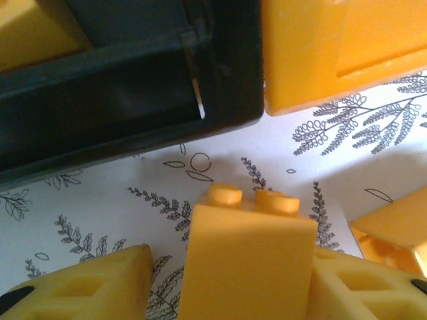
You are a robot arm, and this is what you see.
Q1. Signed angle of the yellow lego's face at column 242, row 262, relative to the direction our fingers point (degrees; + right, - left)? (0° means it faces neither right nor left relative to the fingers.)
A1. 0

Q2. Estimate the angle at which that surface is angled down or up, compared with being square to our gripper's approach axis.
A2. 26 degrees up

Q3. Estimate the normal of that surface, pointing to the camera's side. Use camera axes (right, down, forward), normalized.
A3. (-0.01, 0.00, -1.00)

